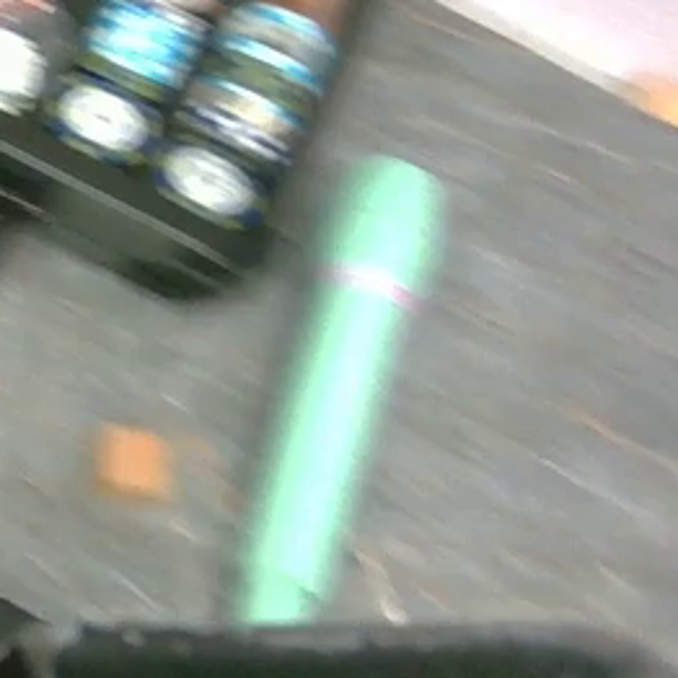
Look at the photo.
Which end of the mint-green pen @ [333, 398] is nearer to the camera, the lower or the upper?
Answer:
lower
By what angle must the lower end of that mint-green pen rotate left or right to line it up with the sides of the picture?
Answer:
turn it 17° right
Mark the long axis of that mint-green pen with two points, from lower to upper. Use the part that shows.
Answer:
[261, 628] and [407, 162]
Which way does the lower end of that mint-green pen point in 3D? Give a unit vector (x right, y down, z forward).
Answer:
[-0.25, 0.86, -0.45]
